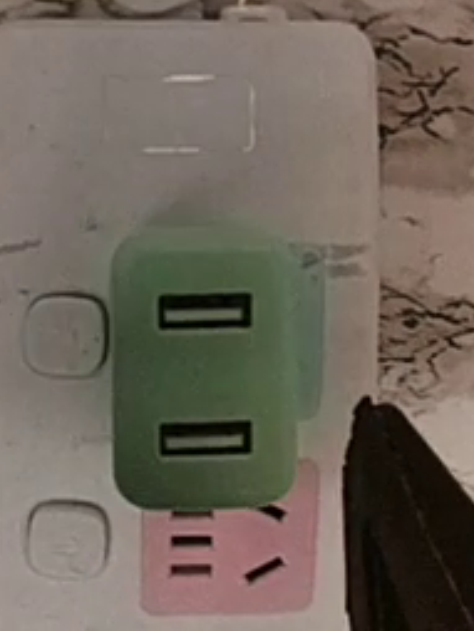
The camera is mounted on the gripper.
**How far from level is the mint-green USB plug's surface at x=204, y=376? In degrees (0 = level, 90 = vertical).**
1 degree

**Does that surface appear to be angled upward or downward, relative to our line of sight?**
Downward

